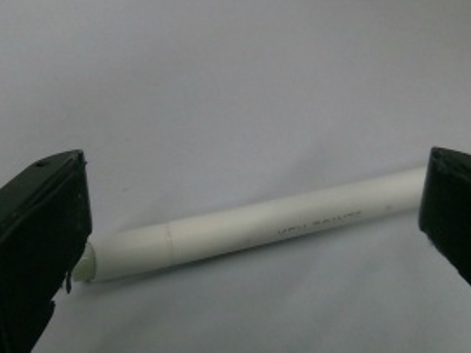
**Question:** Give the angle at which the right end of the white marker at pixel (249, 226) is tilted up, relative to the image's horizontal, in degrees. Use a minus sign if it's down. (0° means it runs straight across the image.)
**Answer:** 12

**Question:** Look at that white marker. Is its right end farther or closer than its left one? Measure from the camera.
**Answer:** Farther.

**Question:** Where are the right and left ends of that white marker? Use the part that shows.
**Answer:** (433, 185) and (72, 265)

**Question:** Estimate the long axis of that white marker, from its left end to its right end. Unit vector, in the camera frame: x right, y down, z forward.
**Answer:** [0.96, -0.19, 0.21]

